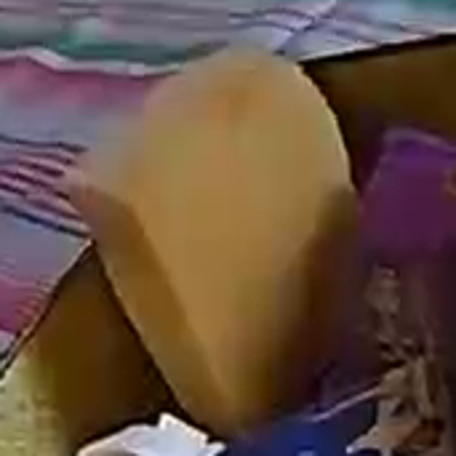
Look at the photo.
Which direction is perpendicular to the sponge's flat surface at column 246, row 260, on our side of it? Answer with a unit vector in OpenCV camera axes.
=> (0.48, 0.04, -0.88)
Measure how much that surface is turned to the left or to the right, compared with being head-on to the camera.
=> 29 degrees to the right
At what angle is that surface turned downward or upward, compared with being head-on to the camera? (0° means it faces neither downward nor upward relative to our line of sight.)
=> 4 degrees downward
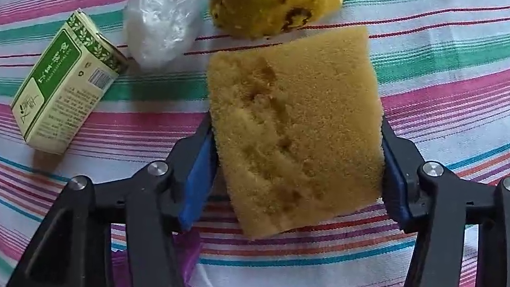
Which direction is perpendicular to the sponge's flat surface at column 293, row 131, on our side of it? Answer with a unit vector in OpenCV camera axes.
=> (-0.23, 0.07, -0.97)
